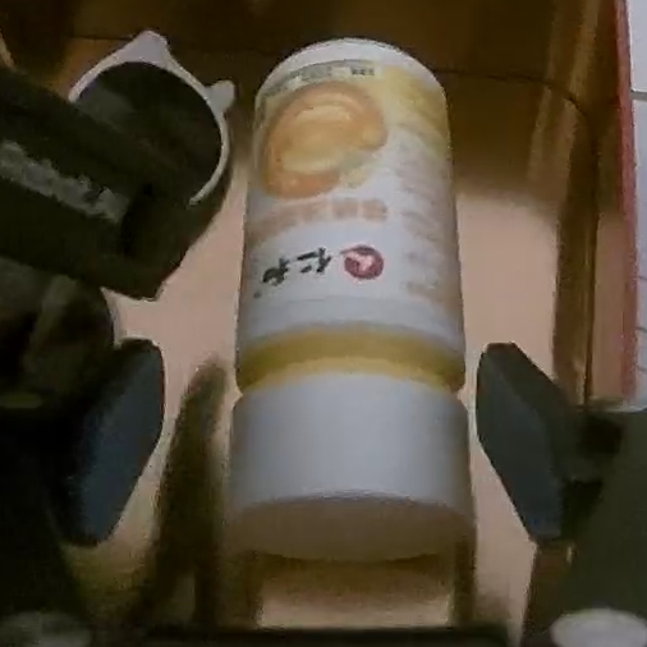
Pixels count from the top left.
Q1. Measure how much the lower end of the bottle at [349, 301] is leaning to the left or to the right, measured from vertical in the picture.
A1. 2° to the left

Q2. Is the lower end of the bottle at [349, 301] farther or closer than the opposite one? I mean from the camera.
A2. closer

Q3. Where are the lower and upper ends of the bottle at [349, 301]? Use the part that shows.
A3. [339, 560] and [357, 40]

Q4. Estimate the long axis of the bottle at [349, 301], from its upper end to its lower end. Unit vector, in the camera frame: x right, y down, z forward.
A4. (-0.04, 0.88, -0.47)

